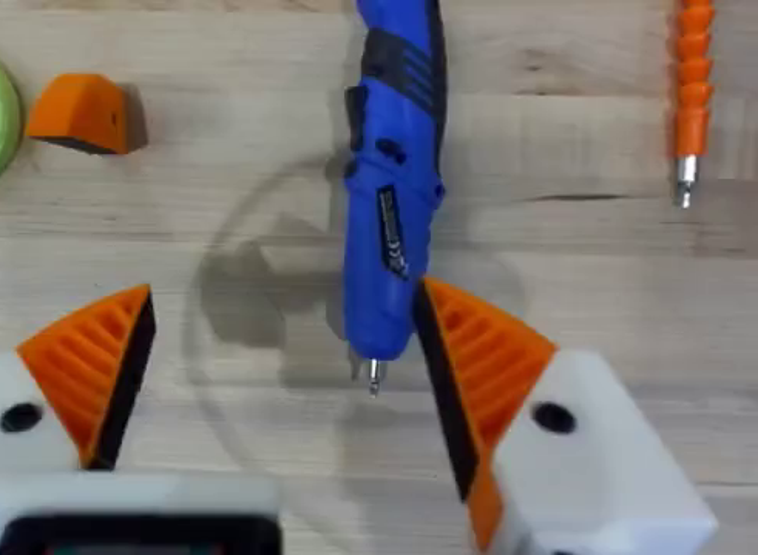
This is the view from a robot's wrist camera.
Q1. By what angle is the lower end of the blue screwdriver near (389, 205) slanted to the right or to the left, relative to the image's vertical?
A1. left by 5 degrees

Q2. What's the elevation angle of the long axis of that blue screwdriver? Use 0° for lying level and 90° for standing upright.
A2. 3 degrees

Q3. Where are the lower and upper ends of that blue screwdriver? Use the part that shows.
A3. (373, 394) and (406, 0)

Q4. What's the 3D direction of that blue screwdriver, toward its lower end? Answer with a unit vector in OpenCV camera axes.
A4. (-0.08, 1.00, 0.05)

